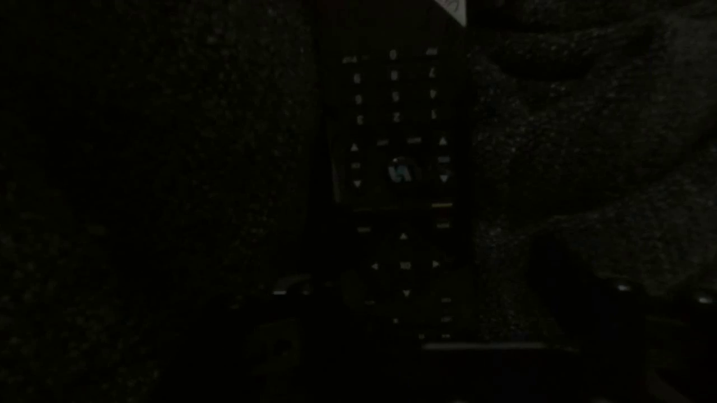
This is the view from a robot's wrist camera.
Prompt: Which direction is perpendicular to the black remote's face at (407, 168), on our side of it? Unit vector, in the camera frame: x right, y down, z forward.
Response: [-0.01, 0.20, -0.98]

